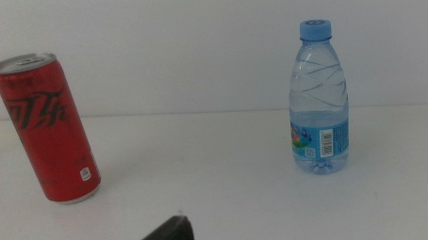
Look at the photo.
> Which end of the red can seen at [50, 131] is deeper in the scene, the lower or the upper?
lower
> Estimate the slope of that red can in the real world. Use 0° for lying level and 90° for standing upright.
87°
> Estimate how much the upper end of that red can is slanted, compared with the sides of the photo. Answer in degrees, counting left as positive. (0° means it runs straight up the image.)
23
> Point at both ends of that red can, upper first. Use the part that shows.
[18, 56] and [80, 201]
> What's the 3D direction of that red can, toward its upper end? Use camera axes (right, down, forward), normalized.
[-0.19, -0.89, -0.42]
